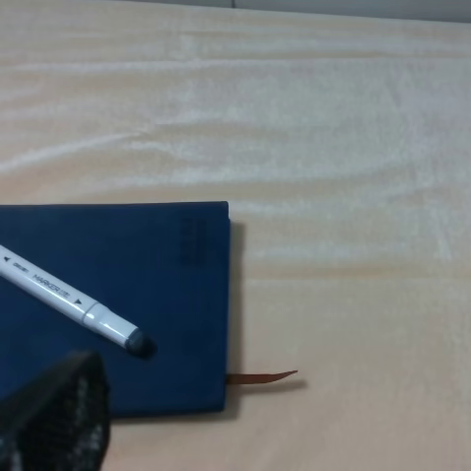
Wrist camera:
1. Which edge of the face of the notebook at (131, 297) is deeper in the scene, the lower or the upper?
The upper edge
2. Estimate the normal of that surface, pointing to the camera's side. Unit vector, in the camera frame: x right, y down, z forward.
(-0.04, -0.60, -0.80)
